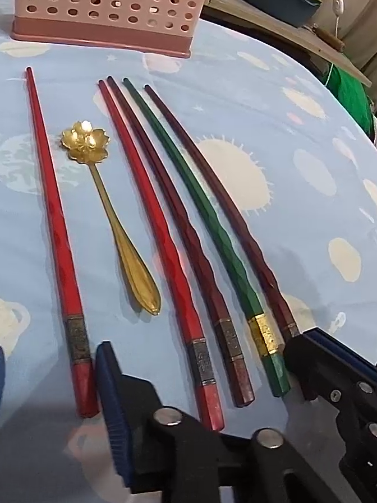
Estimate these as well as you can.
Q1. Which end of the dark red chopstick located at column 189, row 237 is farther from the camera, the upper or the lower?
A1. Upper

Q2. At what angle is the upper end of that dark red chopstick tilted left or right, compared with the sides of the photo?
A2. 23 degrees left

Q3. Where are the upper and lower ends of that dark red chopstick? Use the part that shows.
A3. column 109, row 78 and column 246, row 405

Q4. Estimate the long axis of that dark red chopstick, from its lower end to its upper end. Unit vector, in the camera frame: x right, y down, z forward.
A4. x=-0.34, y=-0.83, z=0.43

